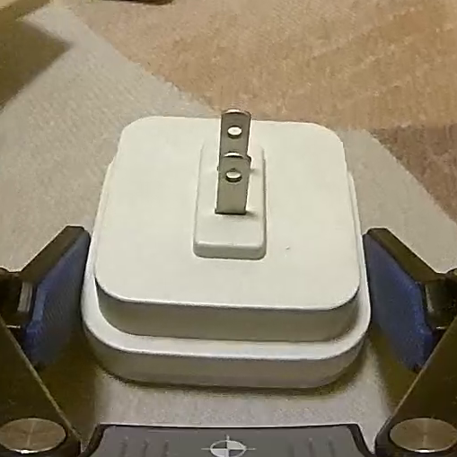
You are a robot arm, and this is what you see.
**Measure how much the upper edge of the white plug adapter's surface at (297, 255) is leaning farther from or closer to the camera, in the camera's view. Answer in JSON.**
{"direction": "farther", "degrees": 37}

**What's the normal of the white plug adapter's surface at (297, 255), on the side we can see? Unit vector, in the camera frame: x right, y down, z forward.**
(0.05, -0.62, -0.78)

